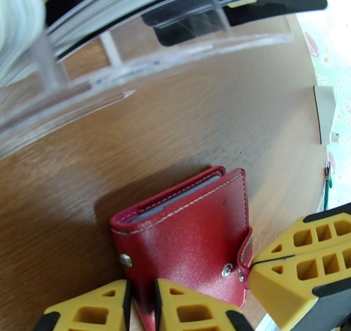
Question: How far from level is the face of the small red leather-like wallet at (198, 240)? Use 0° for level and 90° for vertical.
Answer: 4 degrees

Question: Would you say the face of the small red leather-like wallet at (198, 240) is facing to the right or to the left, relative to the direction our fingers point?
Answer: right

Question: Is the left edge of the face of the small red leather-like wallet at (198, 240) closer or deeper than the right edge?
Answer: closer

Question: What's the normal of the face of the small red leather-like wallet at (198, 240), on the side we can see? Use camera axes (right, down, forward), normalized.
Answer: [0.65, 0.00, -0.76]

